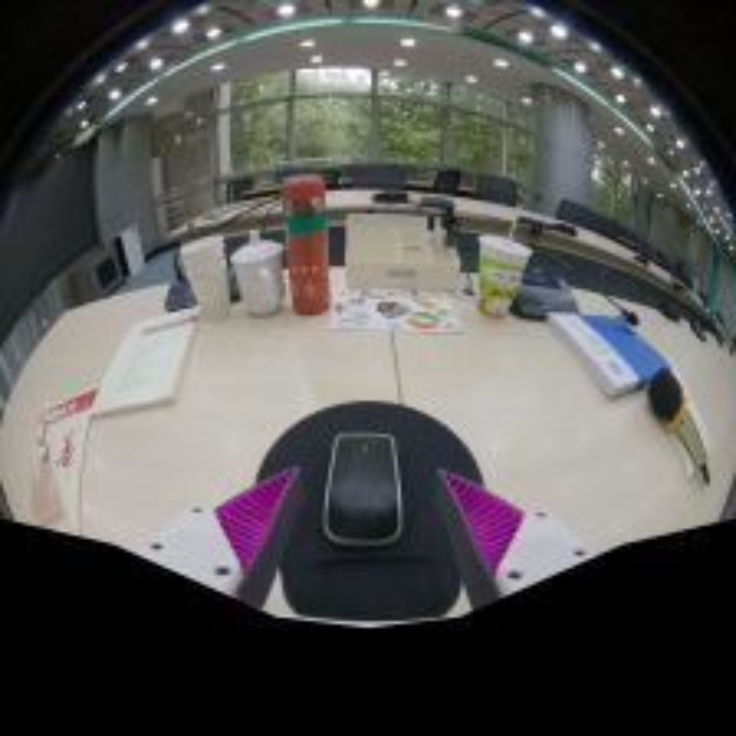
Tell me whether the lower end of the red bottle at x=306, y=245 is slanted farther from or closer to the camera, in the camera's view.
Farther from the camera.
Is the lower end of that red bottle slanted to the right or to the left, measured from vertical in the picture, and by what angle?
To the right by 4°.
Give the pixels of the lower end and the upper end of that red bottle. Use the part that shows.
x=312, y=314 and x=302, y=176
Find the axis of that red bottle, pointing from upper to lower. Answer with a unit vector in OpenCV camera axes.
[0.00, 0.79, 0.61]
